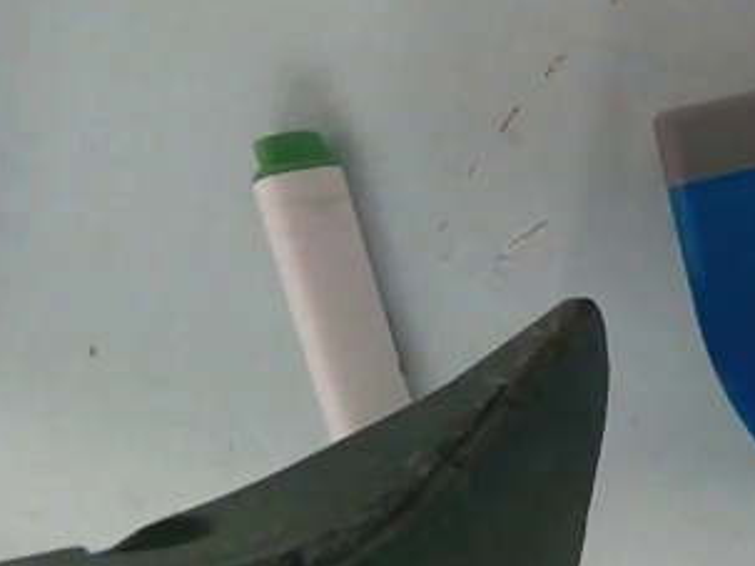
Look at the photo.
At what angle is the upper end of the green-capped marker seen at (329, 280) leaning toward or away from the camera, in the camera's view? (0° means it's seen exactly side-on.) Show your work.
Ends: upper (286, 131); lower (372, 428)
Axis, lower to upper (right, down, forward): x=-0.27, y=-0.96, z=0.02
Result: away from the camera by 2 degrees

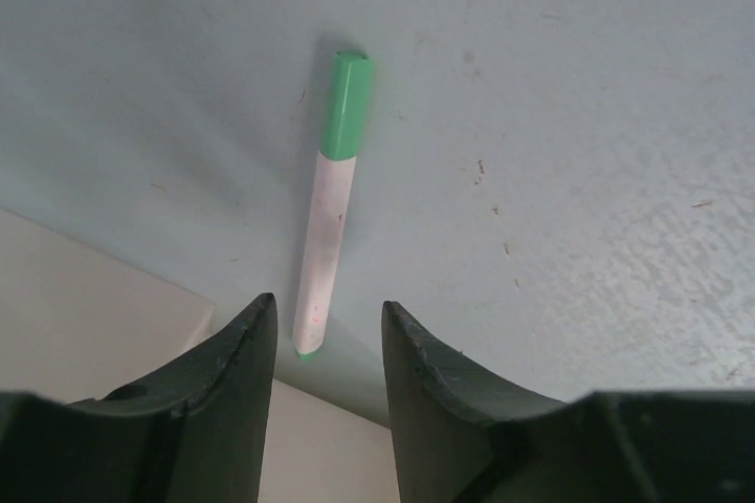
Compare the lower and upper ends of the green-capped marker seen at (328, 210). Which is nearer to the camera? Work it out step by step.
Ends: upper (353, 52); lower (303, 359)
Axis, lower to upper (right, down, forward): x=0.20, y=-0.81, z=-0.55
Result: the upper end

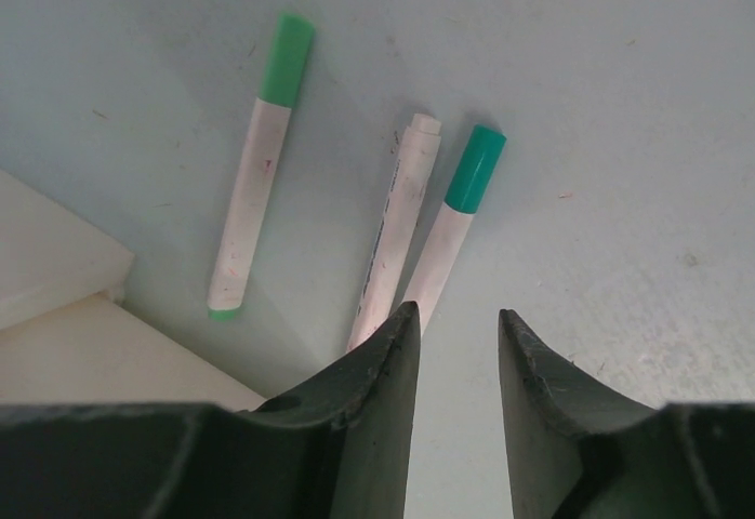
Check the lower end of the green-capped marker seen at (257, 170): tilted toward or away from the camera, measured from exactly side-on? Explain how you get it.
Ends: lower (218, 320); upper (298, 15)
Axis, upper to lower (right, down, forward): x=-0.32, y=0.87, z=0.37
Result: away from the camera

